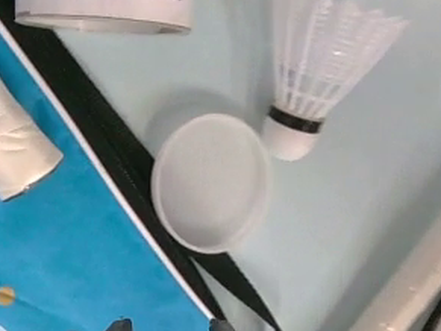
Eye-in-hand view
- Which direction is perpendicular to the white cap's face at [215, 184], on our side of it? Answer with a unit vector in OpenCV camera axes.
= x=0.49, y=0.11, z=-0.86
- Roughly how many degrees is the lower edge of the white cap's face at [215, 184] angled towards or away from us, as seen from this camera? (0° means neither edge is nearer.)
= Away by 9 degrees
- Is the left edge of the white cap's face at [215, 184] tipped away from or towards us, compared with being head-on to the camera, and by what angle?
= Towards by 29 degrees
